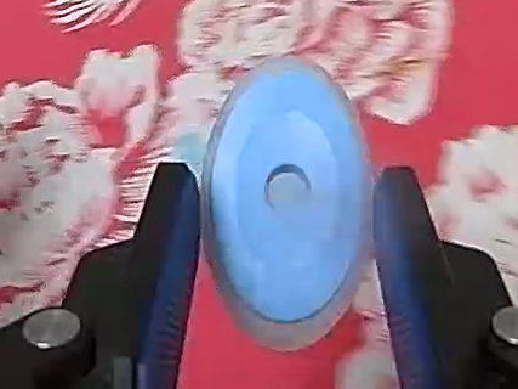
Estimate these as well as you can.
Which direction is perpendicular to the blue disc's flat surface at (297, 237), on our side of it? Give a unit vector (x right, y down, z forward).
(0.11, -0.20, -0.97)
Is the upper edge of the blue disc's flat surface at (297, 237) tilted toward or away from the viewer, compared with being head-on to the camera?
Away from the viewer
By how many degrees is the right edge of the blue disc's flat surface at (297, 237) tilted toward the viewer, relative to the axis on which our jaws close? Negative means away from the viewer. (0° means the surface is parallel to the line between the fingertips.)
-8
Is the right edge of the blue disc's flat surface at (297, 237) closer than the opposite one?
No
